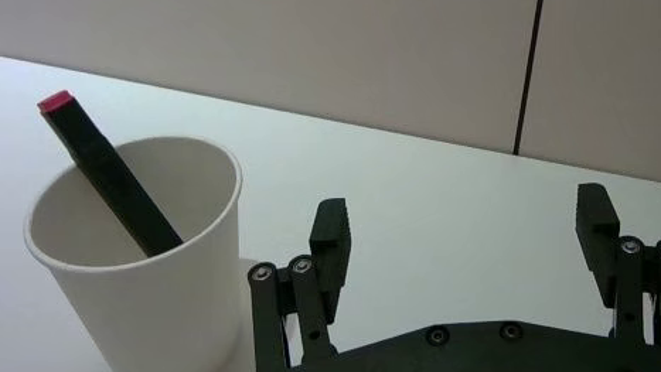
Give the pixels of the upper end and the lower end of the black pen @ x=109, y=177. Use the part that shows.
x=49, y=97 and x=167, y=253
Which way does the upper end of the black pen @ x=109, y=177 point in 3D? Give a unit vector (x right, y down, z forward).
(-0.56, -0.79, -0.22)
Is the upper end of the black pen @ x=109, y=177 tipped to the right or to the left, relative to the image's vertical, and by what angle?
left by 37 deg
